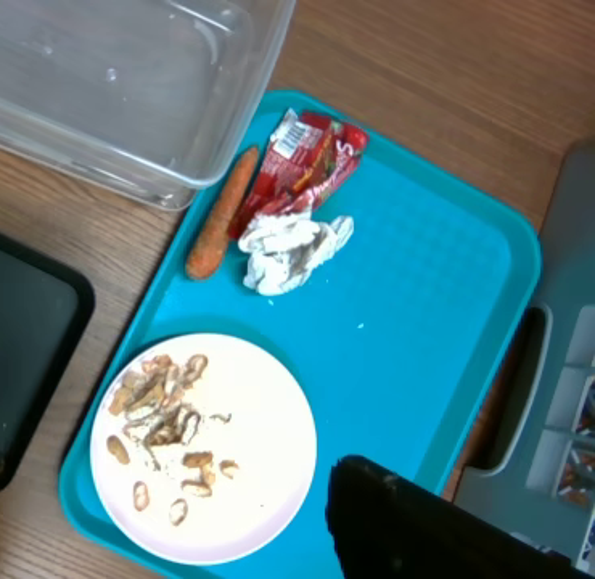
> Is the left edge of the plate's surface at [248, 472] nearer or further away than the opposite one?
nearer
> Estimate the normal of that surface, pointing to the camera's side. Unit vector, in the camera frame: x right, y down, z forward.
x=0.42, y=0.01, z=-0.91
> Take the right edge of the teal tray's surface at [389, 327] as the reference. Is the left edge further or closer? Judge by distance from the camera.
closer
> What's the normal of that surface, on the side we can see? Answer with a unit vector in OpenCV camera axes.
x=0.45, y=-0.03, z=-0.89
